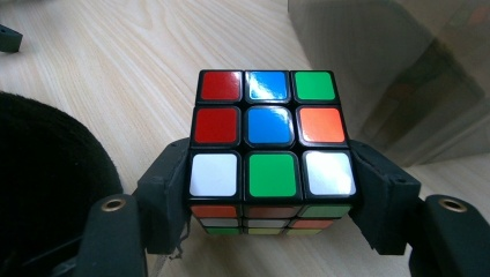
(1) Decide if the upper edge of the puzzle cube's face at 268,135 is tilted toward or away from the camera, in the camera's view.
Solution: Away from the camera
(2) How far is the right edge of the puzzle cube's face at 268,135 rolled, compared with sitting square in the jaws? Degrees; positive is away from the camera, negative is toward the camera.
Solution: -1
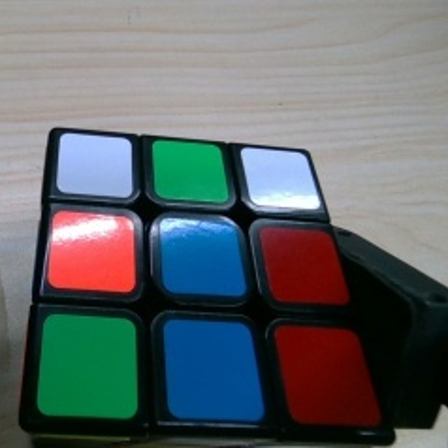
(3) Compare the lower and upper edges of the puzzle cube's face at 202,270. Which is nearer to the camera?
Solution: The lower edge
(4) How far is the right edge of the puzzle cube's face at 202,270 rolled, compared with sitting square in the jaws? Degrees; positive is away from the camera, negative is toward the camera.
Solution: 5
